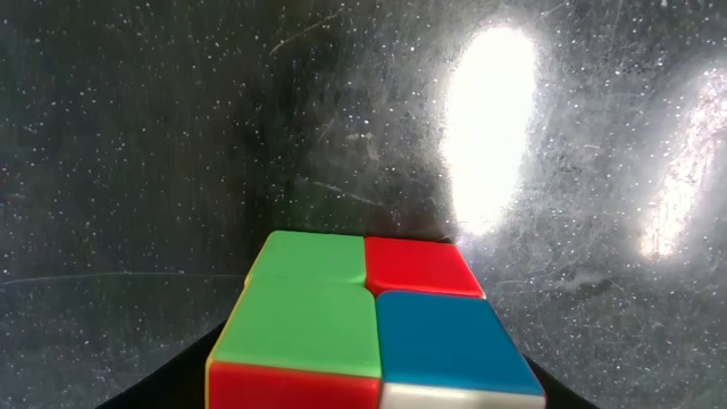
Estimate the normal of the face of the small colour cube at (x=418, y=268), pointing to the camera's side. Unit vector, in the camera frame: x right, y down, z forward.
(0.10, -0.93, -0.36)
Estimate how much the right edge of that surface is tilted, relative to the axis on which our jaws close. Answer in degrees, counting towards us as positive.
-5
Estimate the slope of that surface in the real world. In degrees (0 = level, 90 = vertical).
86 deg
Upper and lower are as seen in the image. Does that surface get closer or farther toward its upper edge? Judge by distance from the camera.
Farther
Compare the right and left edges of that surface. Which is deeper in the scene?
Right
